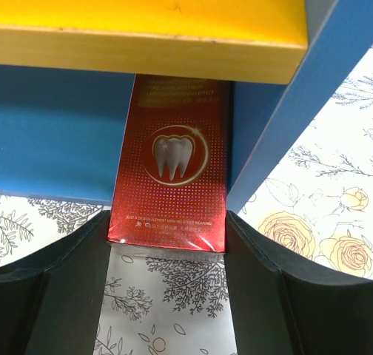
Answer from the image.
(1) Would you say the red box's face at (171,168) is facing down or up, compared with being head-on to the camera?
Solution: Up.
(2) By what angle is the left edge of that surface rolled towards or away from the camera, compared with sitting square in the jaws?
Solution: 0°.
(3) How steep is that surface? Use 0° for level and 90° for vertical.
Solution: 1°.
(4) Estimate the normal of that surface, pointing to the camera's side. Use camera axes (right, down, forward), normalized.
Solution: (0.04, -0.36, -0.93)
